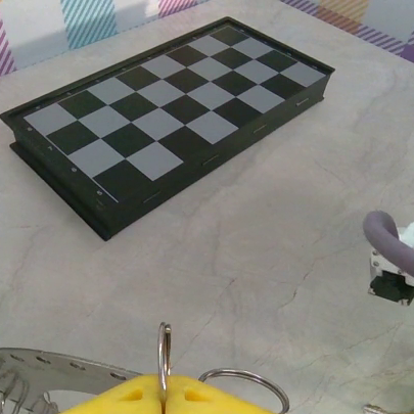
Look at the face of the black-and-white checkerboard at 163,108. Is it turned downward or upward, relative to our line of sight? Up.
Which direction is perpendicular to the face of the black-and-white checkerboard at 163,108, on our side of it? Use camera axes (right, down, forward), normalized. (0.11, -0.66, -0.74)
